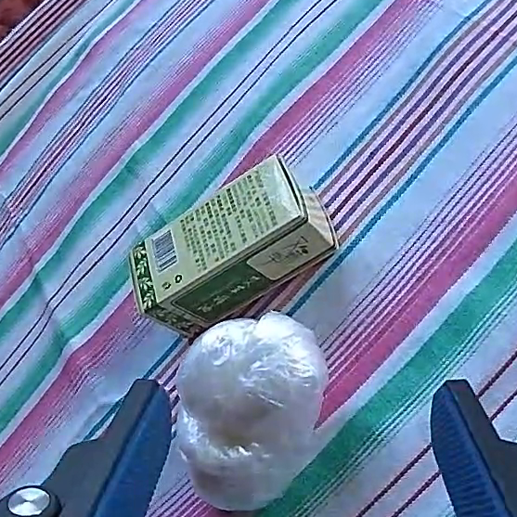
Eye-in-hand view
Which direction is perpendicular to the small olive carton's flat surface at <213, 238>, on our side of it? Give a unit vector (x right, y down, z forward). [-0.51, -0.36, -0.78]
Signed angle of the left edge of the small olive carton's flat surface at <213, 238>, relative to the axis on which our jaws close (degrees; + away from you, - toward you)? 27
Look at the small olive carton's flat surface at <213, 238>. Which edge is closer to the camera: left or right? Right
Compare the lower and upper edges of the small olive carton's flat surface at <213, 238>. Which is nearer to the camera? Lower
